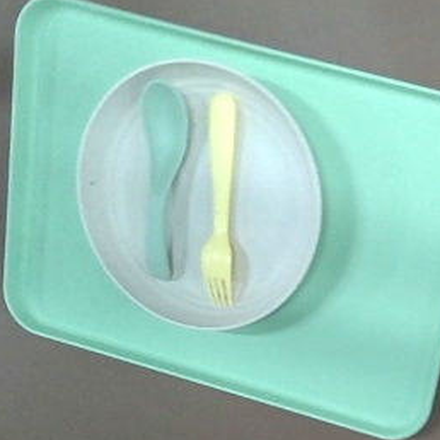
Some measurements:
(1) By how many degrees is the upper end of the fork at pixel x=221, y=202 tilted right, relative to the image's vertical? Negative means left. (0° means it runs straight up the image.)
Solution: 3
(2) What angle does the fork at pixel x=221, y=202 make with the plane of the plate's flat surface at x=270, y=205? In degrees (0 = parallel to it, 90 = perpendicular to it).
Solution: 1 degree
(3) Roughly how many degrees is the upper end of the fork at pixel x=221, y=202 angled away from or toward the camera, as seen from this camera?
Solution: toward by 3 degrees
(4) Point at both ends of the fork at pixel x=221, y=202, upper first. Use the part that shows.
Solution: x=226, y=93 and x=216, y=305
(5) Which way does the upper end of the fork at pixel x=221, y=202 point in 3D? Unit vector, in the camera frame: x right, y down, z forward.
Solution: (0.08, -0.99, -0.07)
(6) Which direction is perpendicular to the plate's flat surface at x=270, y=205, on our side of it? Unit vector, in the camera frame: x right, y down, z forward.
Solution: (-0.48, 0.04, -0.88)
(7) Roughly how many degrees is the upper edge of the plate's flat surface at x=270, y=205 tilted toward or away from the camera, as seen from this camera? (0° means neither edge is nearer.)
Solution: toward by 1 degree
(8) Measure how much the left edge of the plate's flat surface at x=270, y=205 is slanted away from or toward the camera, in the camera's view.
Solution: away by 25 degrees
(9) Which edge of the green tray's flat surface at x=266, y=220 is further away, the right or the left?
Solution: left
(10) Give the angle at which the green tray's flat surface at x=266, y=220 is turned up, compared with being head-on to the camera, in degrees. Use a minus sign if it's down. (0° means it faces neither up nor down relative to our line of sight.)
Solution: -2
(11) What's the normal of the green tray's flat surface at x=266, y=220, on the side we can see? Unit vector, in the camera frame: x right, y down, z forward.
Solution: (-0.54, 0.03, -0.84)
